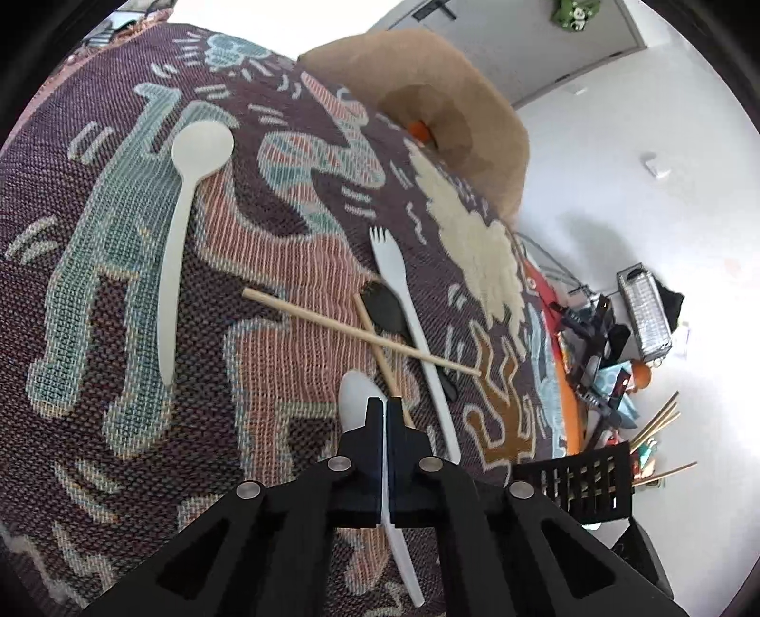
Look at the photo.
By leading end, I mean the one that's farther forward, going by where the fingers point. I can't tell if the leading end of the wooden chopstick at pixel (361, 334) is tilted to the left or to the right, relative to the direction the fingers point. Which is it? right
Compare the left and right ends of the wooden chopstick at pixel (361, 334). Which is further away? right
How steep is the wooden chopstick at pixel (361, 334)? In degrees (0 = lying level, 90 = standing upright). 1°
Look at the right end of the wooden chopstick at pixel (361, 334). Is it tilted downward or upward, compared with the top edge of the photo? down
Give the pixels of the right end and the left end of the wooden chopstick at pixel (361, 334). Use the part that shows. (481, 375) and (242, 291)
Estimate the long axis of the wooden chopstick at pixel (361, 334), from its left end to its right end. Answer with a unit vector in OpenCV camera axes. [0.76, 0.33, 0.56]
